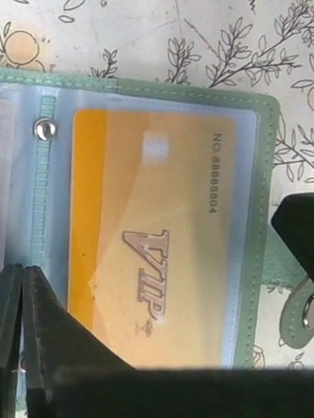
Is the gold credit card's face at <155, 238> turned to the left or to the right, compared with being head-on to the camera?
to the right
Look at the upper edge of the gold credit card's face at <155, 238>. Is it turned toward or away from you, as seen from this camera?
toward me
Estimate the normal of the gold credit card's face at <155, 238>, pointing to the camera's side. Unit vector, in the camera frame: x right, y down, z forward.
[0.51, 0.10, -0.85]
